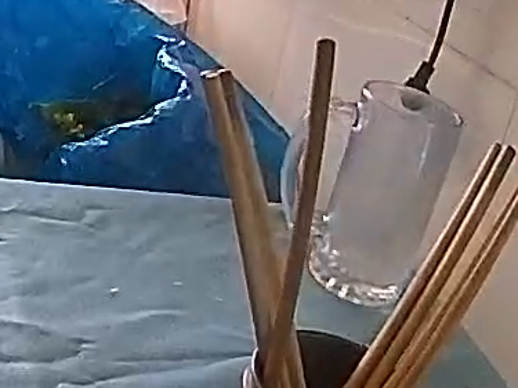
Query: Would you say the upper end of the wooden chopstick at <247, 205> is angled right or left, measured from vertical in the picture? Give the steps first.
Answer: Ends: upper <218, 68>; lower <270, 342>
Result: left
